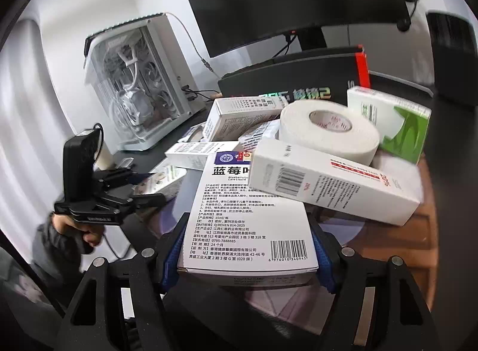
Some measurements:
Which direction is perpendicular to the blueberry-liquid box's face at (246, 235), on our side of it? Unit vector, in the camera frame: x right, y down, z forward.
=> x=0.01, y=-0.75, z=-0.66
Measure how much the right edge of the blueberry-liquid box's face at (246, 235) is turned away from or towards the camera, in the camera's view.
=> 2 deg away from the camera
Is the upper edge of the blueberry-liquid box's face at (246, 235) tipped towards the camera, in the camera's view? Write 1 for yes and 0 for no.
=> 0
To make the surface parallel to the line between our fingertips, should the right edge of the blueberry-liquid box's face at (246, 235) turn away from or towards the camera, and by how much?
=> Turn it 2 deg towards the camera
